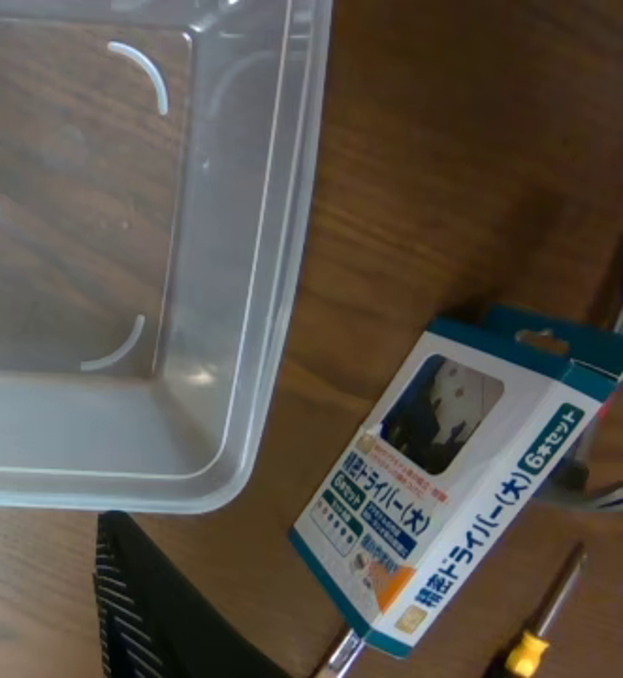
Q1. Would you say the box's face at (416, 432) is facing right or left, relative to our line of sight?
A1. left

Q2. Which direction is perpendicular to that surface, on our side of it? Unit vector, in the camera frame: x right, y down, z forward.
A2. (-0.76, -0.45, -0.47)

